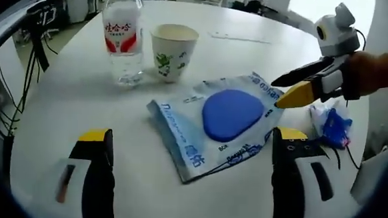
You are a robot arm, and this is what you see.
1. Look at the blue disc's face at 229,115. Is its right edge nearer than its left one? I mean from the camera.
no
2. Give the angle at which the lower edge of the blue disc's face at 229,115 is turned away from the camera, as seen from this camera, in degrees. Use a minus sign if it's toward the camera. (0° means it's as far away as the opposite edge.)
-37
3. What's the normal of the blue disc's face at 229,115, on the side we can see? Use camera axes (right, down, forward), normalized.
(0.19, -0.59, -0.79)
